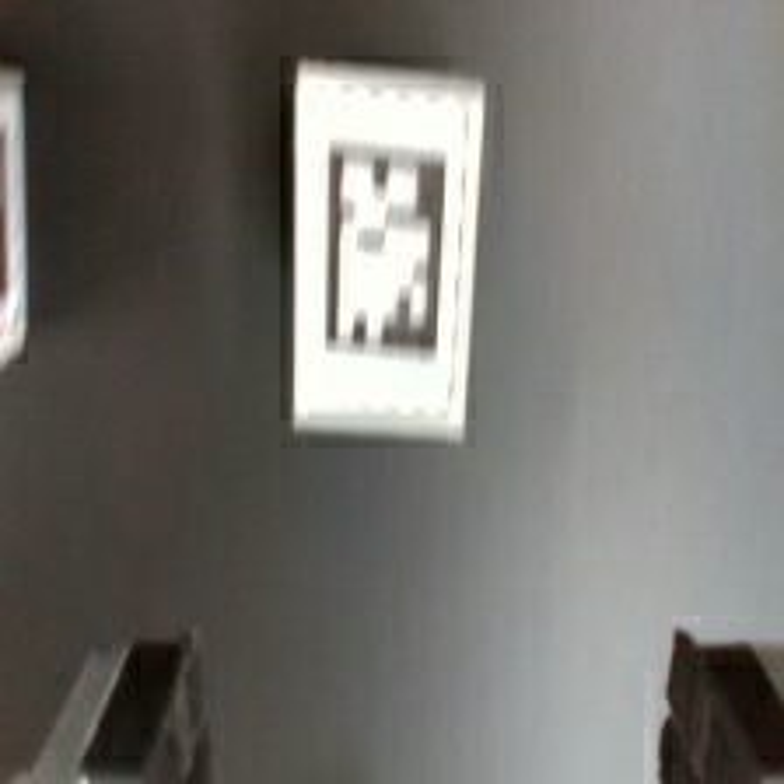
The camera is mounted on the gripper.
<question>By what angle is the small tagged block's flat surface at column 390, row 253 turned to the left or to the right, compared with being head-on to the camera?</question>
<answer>Right by 1°</answer>
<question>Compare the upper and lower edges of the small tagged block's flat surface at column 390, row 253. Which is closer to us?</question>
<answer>Upper</answer>
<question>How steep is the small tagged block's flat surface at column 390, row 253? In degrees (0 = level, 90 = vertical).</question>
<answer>2°</answer>
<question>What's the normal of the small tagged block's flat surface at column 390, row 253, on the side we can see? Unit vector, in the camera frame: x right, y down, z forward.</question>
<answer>[0.01, 0.31, -0.95]</answer>
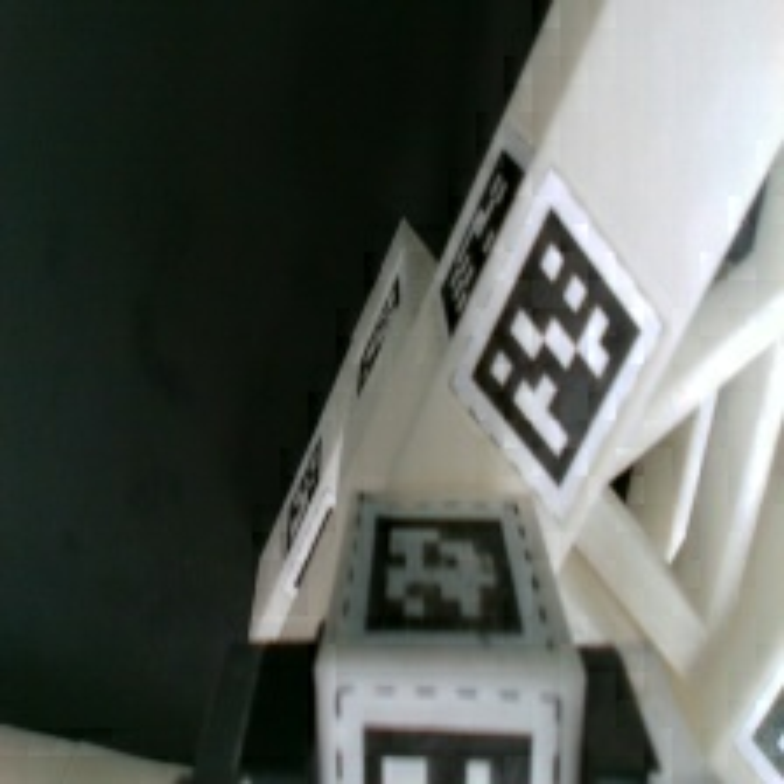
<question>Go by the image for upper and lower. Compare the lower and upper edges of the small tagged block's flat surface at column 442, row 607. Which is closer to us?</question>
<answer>Lower</answer>
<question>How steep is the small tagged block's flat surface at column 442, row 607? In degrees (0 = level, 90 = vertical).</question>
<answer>89°</answer>
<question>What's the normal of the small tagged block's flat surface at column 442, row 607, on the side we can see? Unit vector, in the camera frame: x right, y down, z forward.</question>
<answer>[-0.02, -0.94, -0.33]</answer>
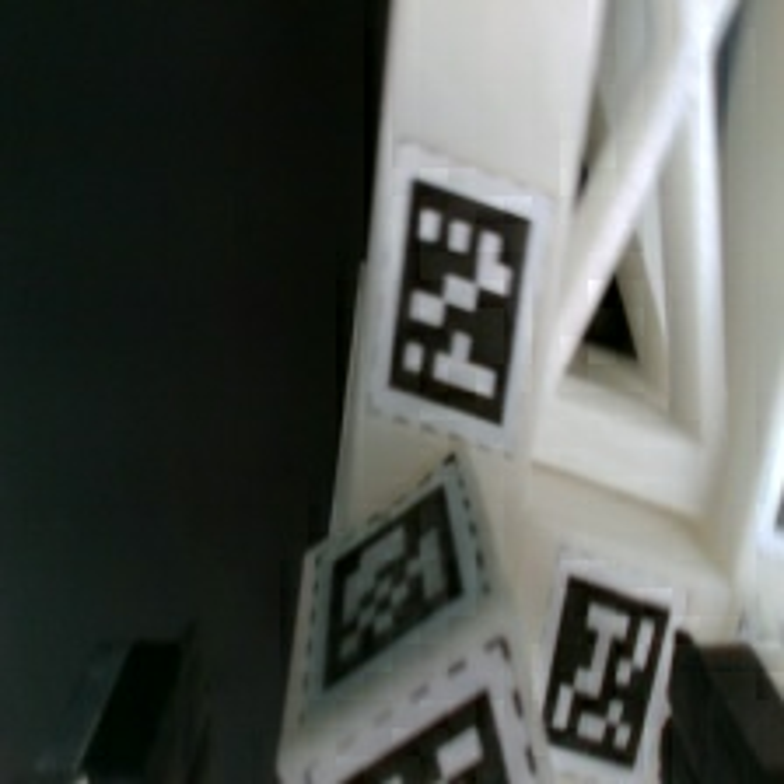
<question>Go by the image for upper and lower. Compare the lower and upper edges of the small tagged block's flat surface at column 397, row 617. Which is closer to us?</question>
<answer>Lower</answer>
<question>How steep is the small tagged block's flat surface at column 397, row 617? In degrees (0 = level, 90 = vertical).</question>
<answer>89°</answer>
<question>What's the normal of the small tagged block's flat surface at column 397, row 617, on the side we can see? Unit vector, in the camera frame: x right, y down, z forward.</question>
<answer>[-0.39, -0.87, -0.30]</answer>
